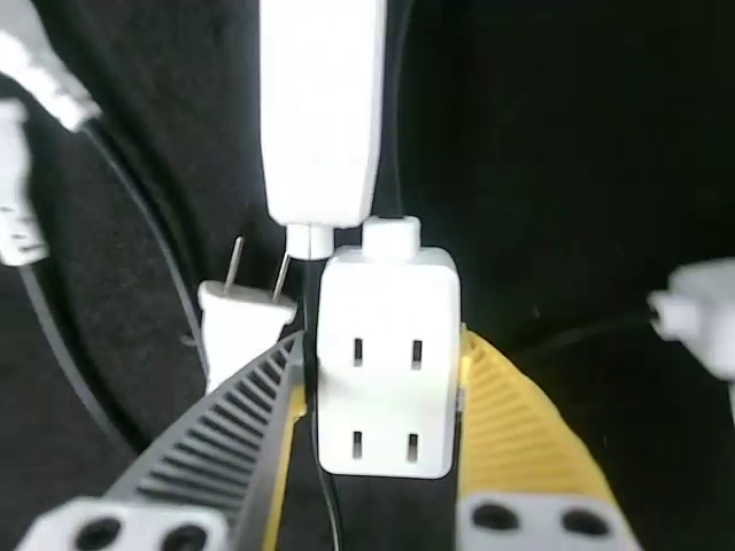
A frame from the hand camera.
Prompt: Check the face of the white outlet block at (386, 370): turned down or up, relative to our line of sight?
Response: Down

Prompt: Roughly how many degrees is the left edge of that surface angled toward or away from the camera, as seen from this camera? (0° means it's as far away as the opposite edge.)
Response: Away by 1°

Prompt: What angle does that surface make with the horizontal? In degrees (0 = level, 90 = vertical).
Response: 6°

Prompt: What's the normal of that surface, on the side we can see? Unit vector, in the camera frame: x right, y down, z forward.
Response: [-0.05, 0.26, -0.97]

